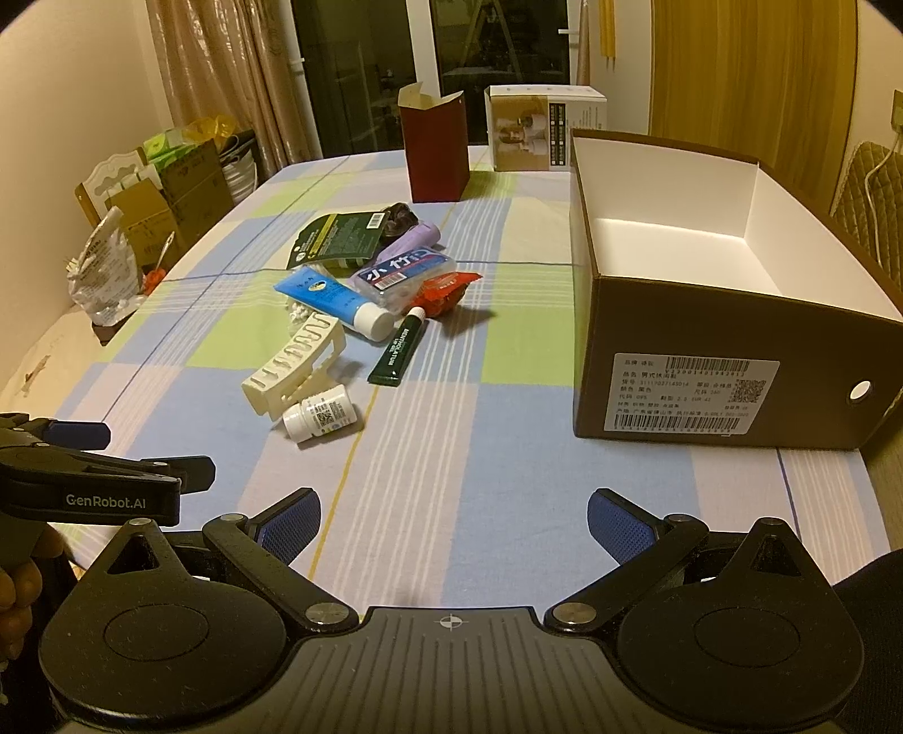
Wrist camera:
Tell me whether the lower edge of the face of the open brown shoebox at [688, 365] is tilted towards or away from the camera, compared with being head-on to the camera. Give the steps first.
Normal (right, down, forward): (-0.20, 0.68, -0.71)
Result: Away
